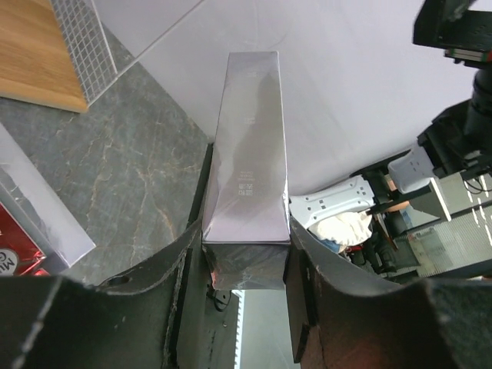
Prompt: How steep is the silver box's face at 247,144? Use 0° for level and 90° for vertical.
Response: 58 degrees

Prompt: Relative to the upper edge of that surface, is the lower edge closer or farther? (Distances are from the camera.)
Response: Closer

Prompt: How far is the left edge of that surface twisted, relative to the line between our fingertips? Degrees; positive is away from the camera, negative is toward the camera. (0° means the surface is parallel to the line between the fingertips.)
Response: 4

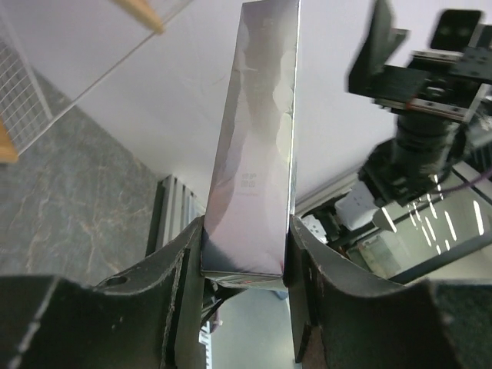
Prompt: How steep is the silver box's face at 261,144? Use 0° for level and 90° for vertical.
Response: 71 degrees

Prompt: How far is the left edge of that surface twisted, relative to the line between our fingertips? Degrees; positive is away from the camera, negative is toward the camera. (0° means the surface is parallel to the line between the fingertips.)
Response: 8

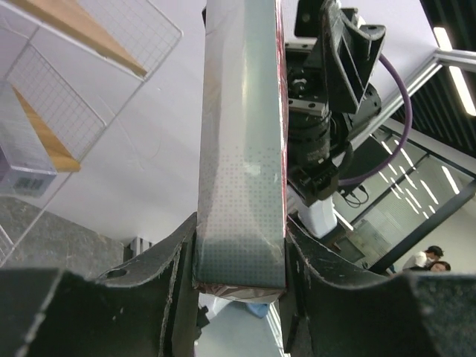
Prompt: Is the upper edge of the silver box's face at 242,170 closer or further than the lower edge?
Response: Further

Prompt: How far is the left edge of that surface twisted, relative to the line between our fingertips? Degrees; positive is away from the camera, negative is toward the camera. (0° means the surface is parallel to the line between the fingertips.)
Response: 6

